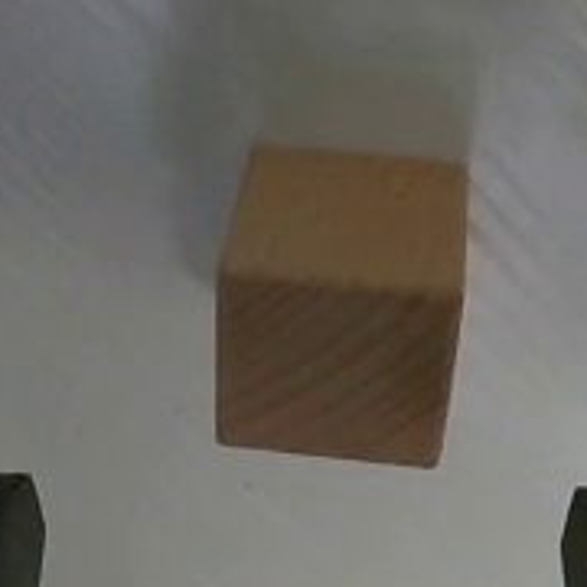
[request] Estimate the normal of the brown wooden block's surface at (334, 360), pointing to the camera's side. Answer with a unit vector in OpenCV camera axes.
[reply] x=-0.12, y=0.58, z=-0.81
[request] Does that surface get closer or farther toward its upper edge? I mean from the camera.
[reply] closer
